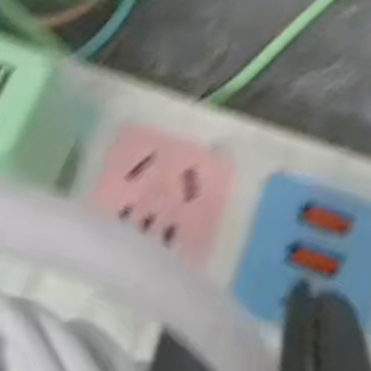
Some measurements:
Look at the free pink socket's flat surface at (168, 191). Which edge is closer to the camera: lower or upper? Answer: Lower.
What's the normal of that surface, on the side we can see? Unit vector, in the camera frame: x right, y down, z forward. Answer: (-0.07, -0.40, -0.91)
